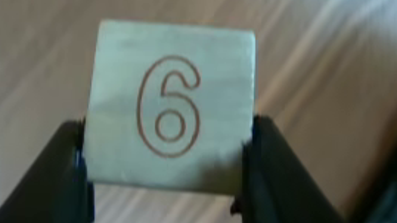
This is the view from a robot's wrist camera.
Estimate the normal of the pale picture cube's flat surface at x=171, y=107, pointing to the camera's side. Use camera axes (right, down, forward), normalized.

(0.16, 0.08, -0.98)

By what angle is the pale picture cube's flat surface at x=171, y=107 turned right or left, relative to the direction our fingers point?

Right by 7°

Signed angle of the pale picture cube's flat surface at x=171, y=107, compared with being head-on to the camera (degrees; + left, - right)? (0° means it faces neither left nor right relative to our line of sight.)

-6

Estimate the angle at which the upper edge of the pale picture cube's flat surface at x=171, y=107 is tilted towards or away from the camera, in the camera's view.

Towards by 4°

